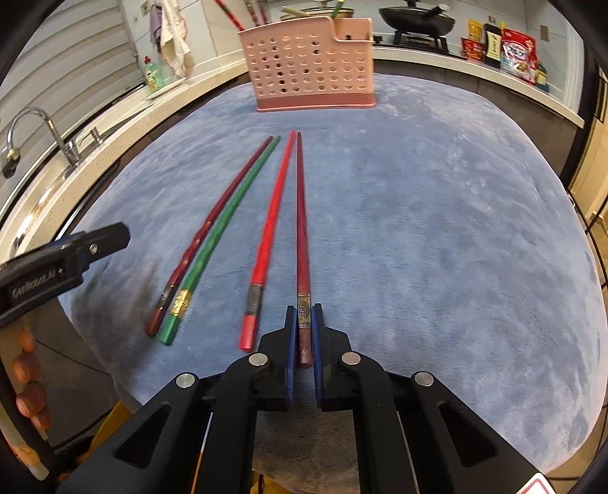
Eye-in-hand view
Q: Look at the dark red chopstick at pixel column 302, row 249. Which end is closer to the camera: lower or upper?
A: the lower end
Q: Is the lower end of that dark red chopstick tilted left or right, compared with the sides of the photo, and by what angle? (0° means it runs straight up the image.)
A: right by 2°
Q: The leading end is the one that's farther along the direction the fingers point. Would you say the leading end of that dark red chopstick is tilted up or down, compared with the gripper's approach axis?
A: up
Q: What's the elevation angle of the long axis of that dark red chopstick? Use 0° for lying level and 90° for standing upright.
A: 0°
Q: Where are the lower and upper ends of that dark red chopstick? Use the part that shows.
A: column 306, row 367 and column 299, row 132
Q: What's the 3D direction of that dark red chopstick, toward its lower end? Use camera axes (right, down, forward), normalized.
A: x=0.03, y=0.79, z=-0.61
